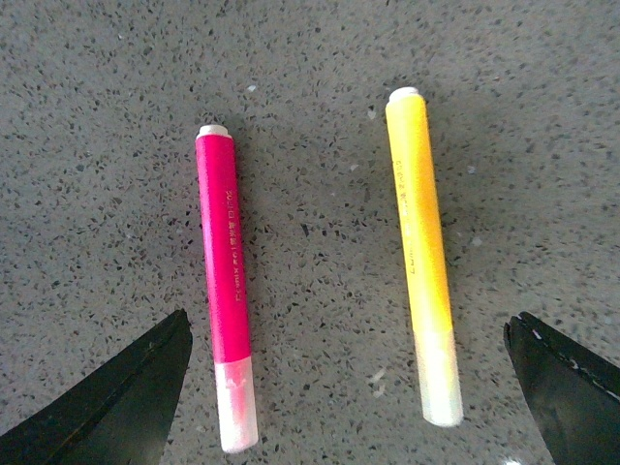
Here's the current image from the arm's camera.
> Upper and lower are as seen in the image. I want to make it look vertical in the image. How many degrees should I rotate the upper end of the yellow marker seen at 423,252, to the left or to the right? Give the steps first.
Ends: upper 404,87; lower 441,425
Result: Turn it 6 degrees right.
